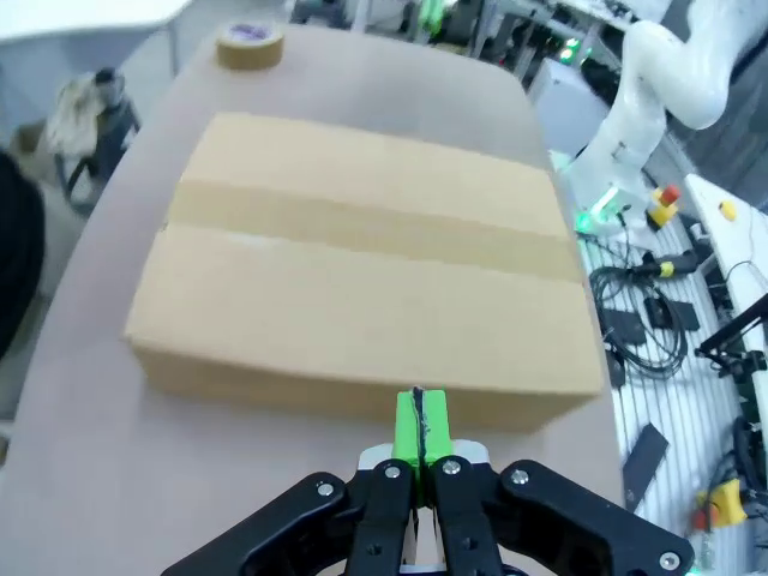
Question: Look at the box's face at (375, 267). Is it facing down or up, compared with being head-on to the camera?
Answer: Up.

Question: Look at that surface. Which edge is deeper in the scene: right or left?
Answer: The right edge.

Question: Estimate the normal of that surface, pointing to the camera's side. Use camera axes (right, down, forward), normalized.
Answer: [0.22, -0.51, -0.83]

